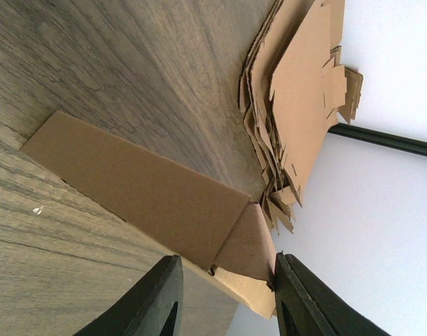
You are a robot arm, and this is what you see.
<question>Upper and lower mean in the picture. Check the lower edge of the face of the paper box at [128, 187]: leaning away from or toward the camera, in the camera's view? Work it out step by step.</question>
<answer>Normal (right, down, forward): x=-0.28, y=-0.50, z=-0.82
Result: Toward.</answer>
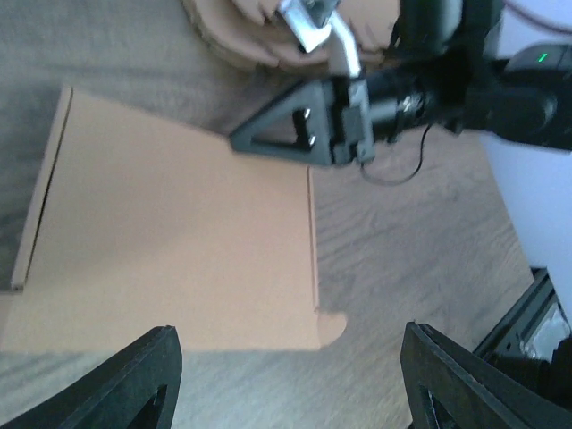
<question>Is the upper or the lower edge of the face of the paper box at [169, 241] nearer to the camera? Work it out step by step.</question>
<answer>Normal (right, down, forward): x=0.56, y=-0.26, z=-0.78
Result: Lower.</answer>
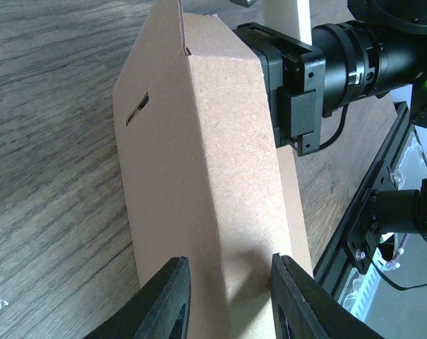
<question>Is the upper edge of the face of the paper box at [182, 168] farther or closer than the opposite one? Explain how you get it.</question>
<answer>Normal (right, down, forward): x=-0.86, y=0.12, z=-0.49
Result: Closer.</answer>
